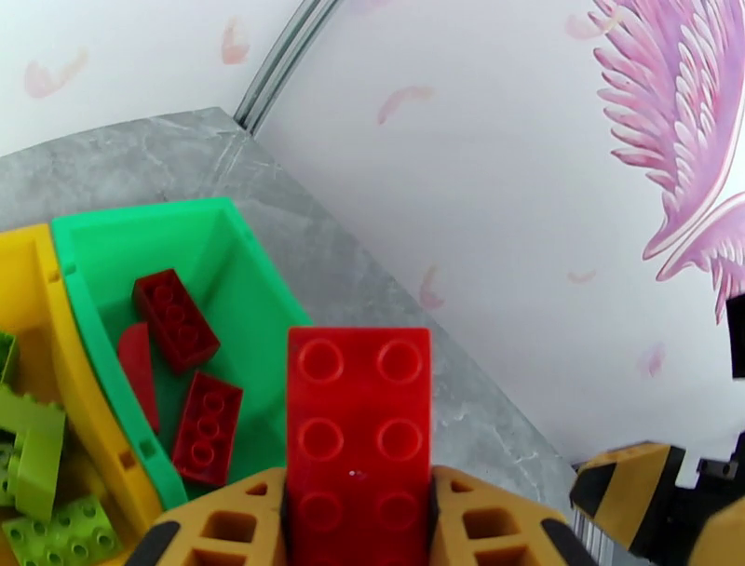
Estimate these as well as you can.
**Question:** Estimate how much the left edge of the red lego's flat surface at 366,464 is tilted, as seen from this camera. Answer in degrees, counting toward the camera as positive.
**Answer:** 0

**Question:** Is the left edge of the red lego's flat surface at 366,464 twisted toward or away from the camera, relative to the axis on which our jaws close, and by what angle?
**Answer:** Away by 2°.

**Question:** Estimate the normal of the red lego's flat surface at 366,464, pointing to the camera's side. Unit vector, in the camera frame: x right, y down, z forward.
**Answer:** (0.01, -0.23, -0.97)

